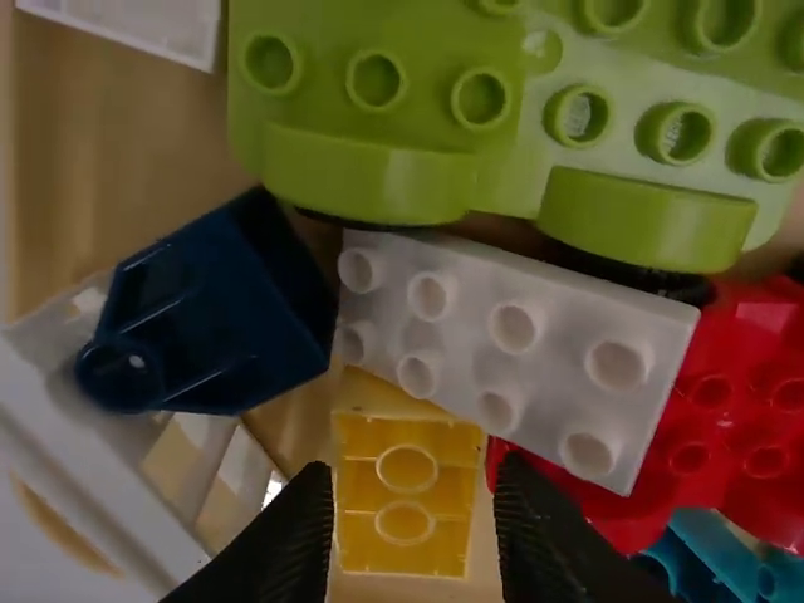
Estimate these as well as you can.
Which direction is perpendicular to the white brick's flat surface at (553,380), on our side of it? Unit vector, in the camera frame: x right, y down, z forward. [-0.47, 0.22, -0.85]
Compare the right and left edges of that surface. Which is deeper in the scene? Left
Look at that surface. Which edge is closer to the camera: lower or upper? Upper
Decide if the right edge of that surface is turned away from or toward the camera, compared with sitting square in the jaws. Toward
